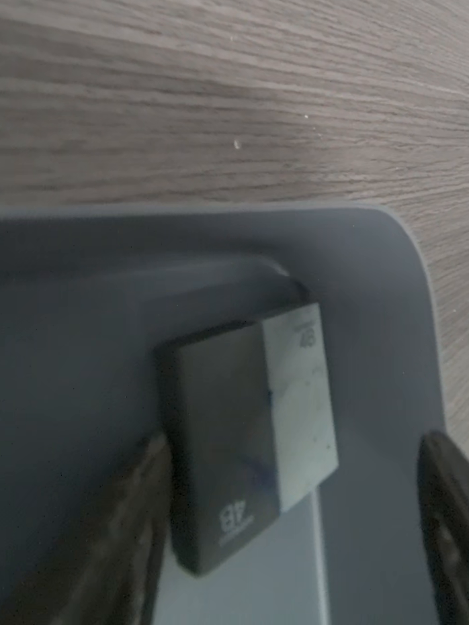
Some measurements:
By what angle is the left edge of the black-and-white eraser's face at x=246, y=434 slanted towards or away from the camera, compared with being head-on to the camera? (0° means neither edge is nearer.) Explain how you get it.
Normal (right, down, forward): x=0.63, y=0.02, z=-0.78
Result: towards by 42°

